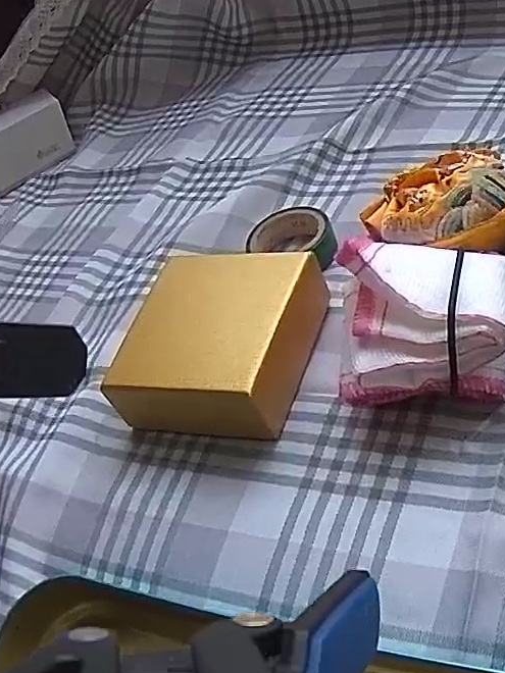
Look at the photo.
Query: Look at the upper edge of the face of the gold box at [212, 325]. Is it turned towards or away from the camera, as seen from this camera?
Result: away from the camera
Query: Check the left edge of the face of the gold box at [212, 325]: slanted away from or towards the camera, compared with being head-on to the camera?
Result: away from the camera
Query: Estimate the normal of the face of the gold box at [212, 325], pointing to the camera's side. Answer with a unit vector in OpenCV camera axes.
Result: x=-0.37, y=-0.64, z=-0.67
